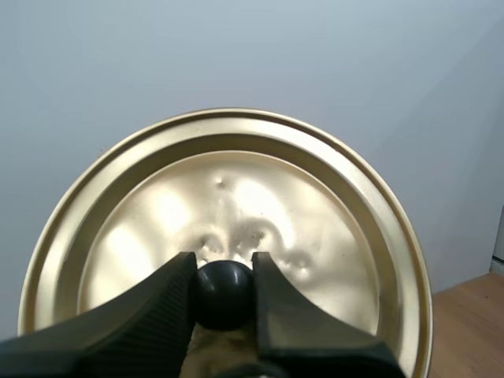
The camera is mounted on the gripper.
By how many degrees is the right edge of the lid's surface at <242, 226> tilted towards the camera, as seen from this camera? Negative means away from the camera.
2
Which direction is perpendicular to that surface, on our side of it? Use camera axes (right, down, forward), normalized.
x=0.00, y=-0.22, z=-0.98
